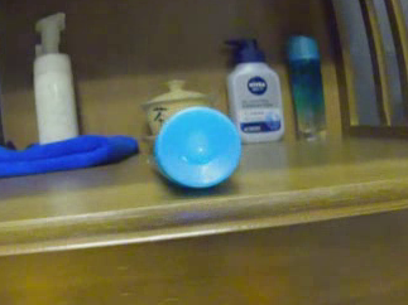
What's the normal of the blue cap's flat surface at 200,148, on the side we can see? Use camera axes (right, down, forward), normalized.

(0.15, -0.15, -0.98)

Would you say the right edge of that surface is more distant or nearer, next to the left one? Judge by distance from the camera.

More distant

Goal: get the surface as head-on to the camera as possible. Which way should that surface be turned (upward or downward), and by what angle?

Turn it 9 deg down

